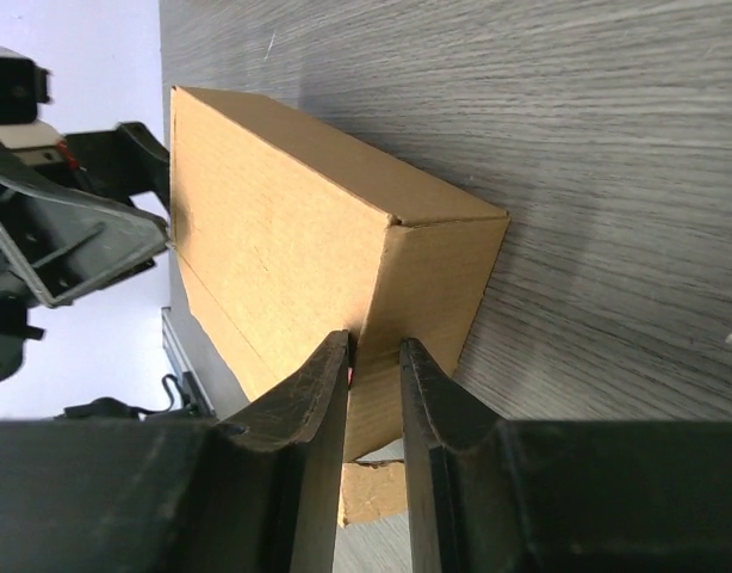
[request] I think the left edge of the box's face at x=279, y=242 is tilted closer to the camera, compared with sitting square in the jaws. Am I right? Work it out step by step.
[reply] Normal (right, down, forward): x=-0.80, y=0.18, z=-0.57
Line between the fingertips: x=1.00, y=0.01, z=-0.04
Result: No
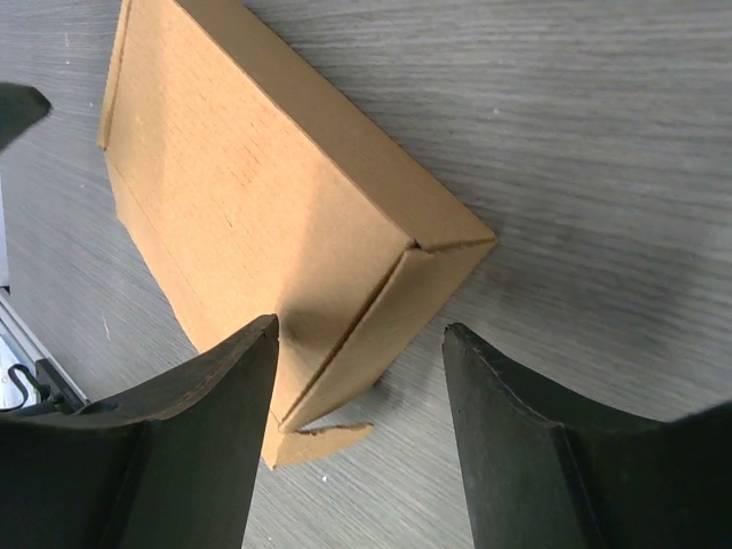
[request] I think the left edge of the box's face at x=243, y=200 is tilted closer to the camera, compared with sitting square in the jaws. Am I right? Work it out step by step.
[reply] Normal (right, down, forward): x=-0.64, y=0.14, z=-0.75
Line between the fingertips: x=1.00, y=0.01, z=0.00
Result: No
